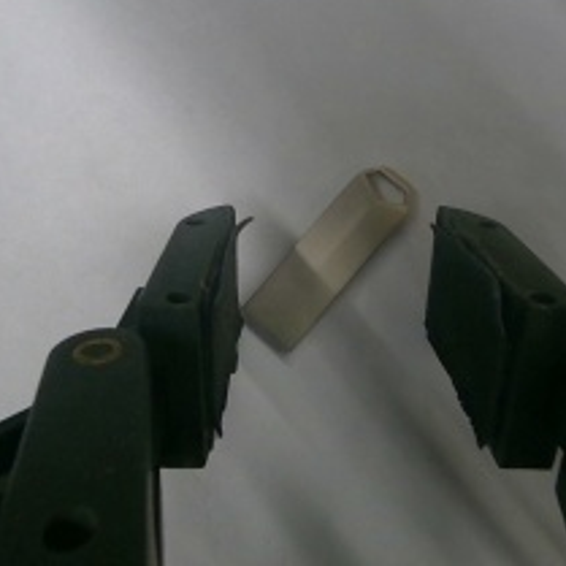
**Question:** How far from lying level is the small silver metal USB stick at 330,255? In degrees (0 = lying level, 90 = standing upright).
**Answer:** 4 deg

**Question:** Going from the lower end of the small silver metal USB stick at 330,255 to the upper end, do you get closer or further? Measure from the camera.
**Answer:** further

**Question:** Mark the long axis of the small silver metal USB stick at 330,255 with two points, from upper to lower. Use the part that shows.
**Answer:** 400,175 and 261,335

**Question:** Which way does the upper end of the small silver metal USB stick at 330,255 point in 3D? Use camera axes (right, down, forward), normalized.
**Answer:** x=0.66, y=-0.75, z=0.09

